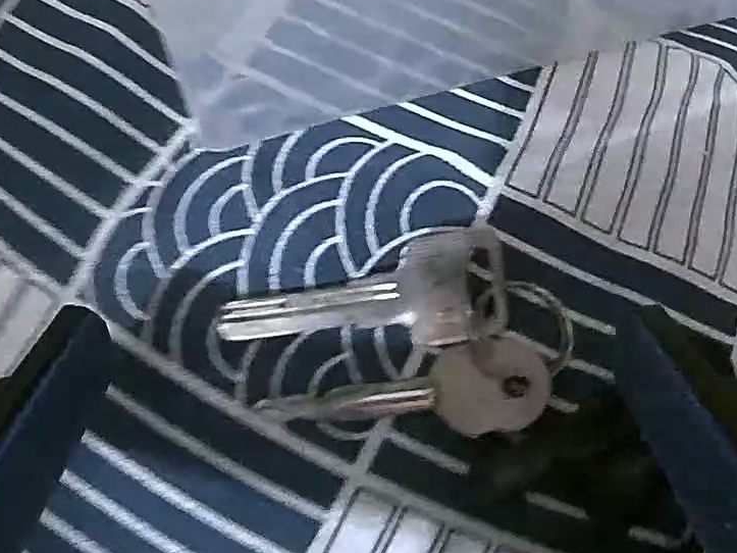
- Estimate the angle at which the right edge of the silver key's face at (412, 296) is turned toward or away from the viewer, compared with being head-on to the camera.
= 7 deg away
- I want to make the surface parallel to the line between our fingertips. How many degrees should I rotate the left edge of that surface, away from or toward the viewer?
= turn it 1 deg away from the viewer
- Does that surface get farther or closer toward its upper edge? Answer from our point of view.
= farther
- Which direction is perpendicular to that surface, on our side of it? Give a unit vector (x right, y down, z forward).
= x=0.05, y=-0.23, z=-0.97
